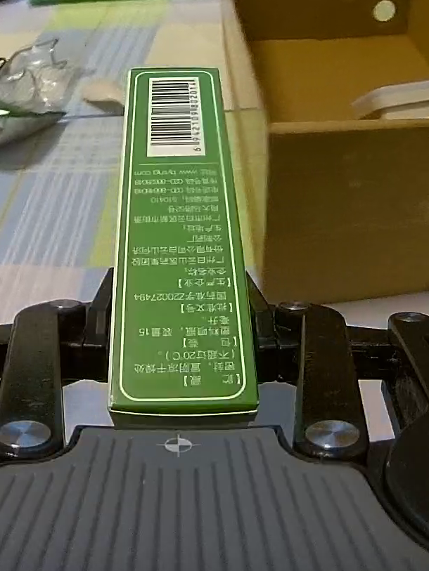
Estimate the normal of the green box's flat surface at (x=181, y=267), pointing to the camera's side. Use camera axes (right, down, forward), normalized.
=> x=0.05, y=-0.54, z=-0.84
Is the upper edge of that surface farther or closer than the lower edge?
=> Farther.
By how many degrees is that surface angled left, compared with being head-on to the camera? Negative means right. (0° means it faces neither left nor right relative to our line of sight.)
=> 0
